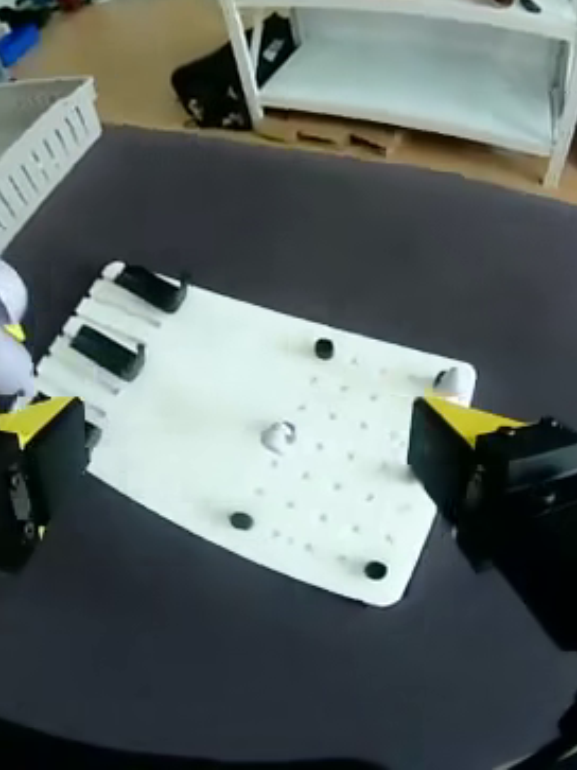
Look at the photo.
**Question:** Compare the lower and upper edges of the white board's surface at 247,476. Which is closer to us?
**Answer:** lower

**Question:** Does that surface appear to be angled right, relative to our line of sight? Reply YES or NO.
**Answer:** NO

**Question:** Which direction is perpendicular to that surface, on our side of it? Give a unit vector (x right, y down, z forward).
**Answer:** [-0.13, -0.37, -0.92]

